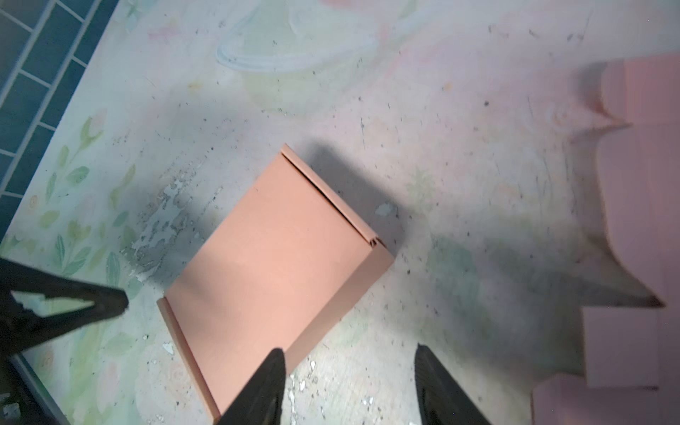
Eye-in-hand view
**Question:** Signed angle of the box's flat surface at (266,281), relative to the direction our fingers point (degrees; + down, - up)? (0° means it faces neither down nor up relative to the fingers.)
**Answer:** -40

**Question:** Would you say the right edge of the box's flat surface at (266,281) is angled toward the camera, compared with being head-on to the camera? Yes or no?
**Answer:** Yes.

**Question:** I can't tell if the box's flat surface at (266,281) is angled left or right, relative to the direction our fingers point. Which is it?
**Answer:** Left.

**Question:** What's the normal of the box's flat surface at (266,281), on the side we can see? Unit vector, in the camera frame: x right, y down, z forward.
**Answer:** (-0.34, -0.25, -0.91)

